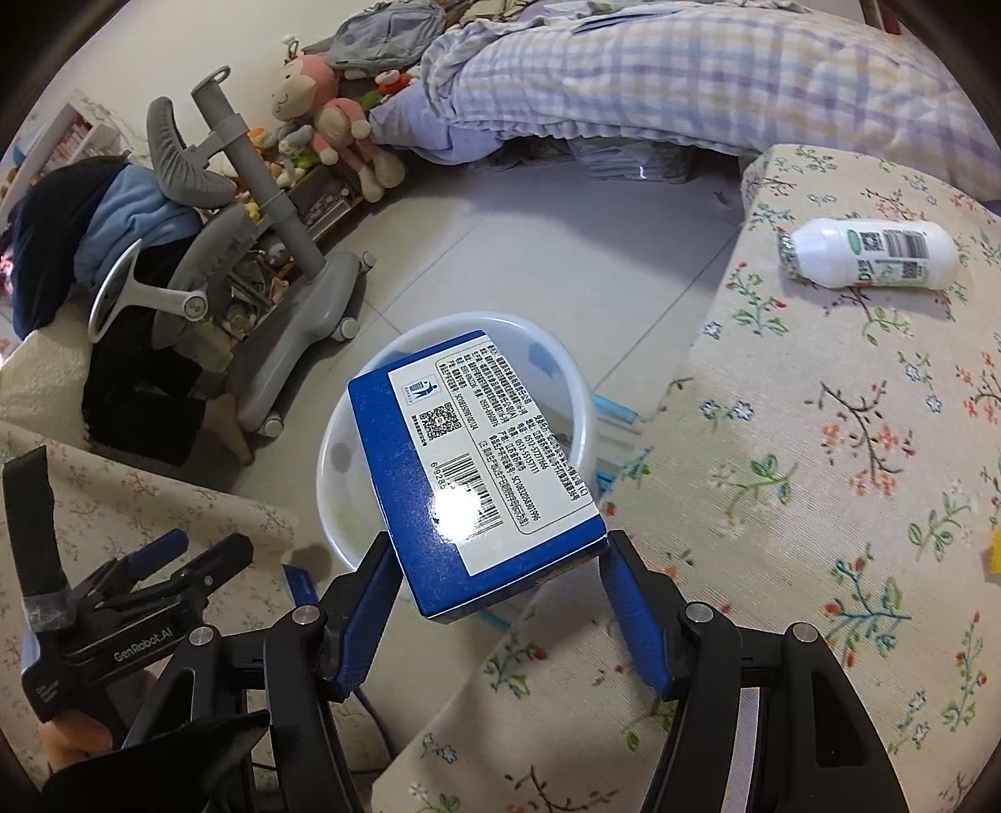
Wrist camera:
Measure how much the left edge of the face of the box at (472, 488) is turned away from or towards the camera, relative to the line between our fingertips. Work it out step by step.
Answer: Normal (right, down, forward): (-0.04, -0.57, -0.82)
Line between the fingertips: (1.00, 0.00, -0.01)
Result: Away from the camera by 2°
